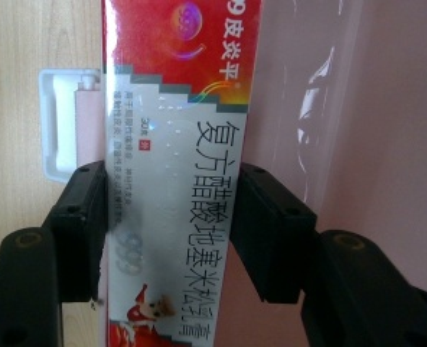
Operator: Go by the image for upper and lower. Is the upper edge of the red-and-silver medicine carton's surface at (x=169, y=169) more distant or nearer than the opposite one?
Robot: Nearer.
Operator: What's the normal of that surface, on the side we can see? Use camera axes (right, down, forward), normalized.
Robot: [0.14, 0.28, -0.95]
